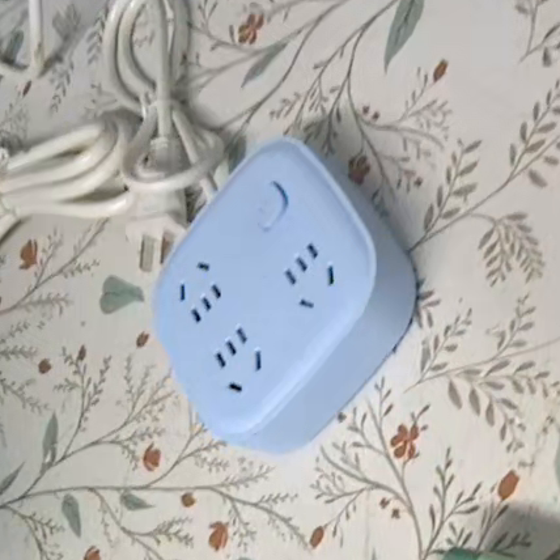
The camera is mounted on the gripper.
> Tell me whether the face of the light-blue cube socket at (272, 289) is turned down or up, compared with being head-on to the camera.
up
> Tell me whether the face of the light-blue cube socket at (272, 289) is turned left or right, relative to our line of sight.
left
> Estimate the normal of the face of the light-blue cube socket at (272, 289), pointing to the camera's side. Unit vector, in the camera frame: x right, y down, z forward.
x=-0.66, y=-0.32, z=-0.68
